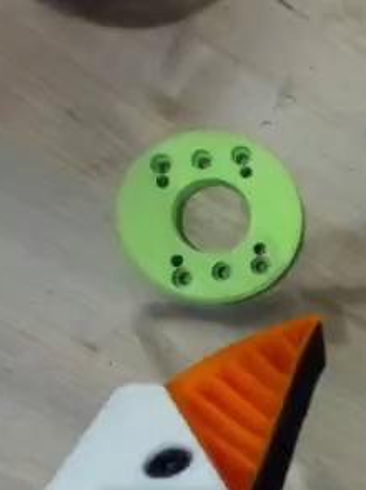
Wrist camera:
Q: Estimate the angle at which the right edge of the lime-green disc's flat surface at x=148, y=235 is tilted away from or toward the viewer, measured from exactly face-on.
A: 11° toward
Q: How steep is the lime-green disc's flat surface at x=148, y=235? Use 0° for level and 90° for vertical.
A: 1°
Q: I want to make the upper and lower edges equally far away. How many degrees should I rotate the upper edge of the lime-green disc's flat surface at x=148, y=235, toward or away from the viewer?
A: turn it 6° toward the viewer
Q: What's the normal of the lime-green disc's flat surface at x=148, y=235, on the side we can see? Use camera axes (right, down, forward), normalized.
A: (-0.15, -0.09, -0.99)
